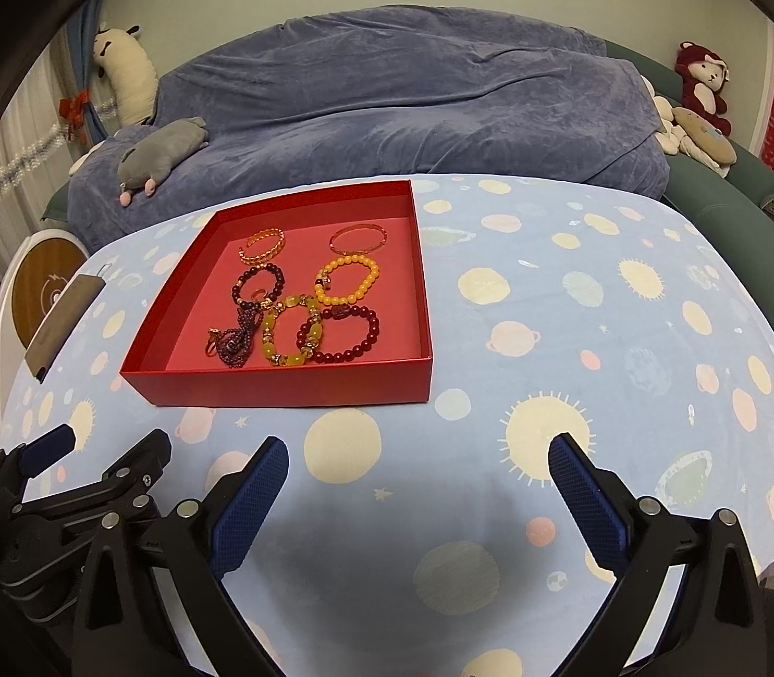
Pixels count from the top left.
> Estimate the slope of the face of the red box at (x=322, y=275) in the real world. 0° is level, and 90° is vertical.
1°
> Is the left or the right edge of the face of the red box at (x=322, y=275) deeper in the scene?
the left edge
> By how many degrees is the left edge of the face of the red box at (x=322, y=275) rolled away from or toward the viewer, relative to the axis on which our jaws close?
1° away from the viewer
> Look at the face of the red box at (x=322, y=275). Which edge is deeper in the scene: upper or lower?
the upper edge
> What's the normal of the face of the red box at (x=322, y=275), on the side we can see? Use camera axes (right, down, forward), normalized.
x=-0.09, y=-0.63, z=-0.77
